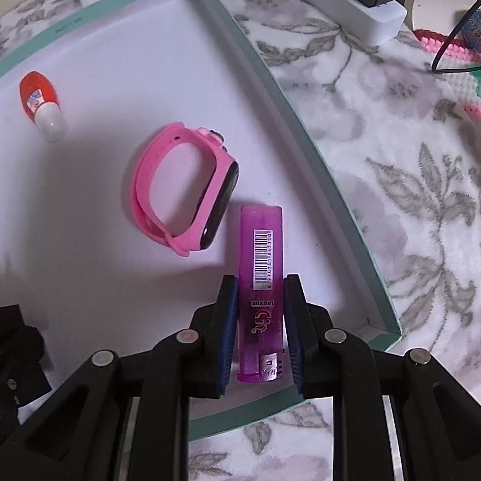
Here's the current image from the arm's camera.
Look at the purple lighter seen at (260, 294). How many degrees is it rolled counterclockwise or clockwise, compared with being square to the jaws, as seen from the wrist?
0 degrees

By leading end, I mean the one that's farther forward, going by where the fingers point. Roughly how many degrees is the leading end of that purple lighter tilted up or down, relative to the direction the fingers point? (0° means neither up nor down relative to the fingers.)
61 degrees up

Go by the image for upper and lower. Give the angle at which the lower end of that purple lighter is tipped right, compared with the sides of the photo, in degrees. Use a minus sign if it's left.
0

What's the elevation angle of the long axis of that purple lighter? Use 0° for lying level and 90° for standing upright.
0 degrees

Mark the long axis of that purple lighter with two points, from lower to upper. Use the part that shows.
(261, 382) and (260, 204)

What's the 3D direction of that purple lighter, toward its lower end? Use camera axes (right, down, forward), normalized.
[-0.01, 0.99, -0.14]

